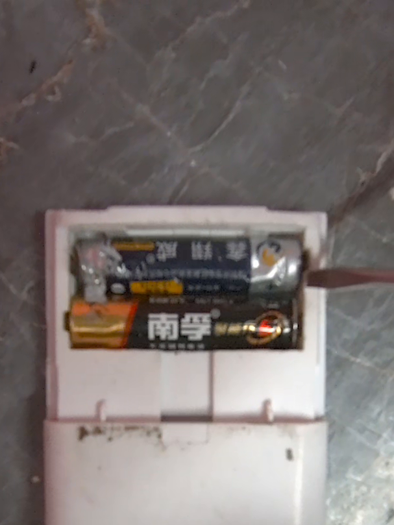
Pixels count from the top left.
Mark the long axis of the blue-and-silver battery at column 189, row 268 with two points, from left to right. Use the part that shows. column 76, row 268 and column 303, row 267
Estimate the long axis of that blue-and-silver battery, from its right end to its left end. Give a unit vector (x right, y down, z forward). x=-1.00, y=0.00, z=-0.07
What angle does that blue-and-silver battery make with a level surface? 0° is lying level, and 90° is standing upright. 1 deg
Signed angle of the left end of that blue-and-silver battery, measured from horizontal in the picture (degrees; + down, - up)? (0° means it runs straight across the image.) 0
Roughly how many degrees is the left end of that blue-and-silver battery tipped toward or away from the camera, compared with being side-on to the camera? toward the camera by 3 deg
